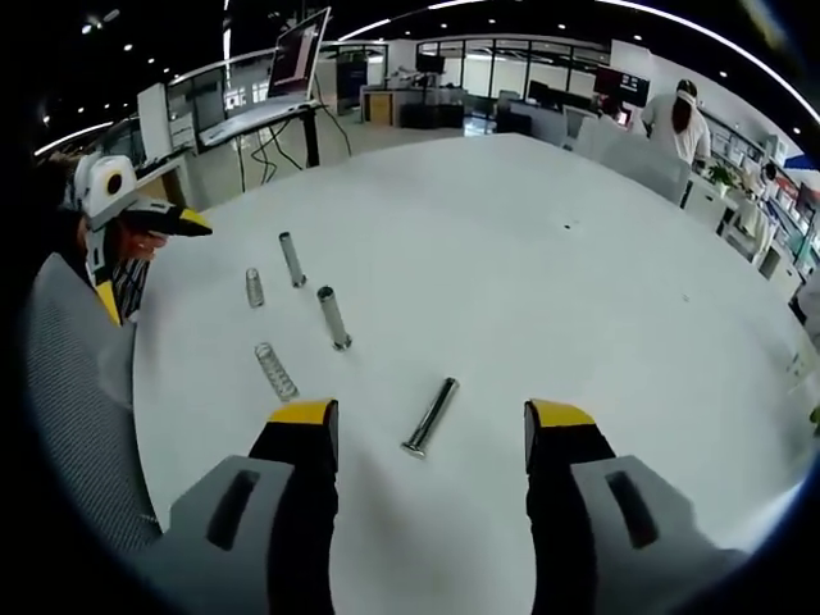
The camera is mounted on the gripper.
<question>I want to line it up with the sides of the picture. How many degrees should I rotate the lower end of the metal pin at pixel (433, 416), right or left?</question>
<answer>Turn it 30 degrees right.</answer>
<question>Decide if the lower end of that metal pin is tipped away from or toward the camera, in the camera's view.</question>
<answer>Toward.</answer>
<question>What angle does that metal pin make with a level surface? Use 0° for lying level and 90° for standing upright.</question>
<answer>2 degrees.</answer>
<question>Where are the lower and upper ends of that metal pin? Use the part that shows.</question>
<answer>(410, 453) and (454, 378)</answer>
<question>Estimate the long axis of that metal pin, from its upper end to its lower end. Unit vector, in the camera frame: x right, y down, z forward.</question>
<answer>x=-0.50, y=0.62, z=-0.60</answer>
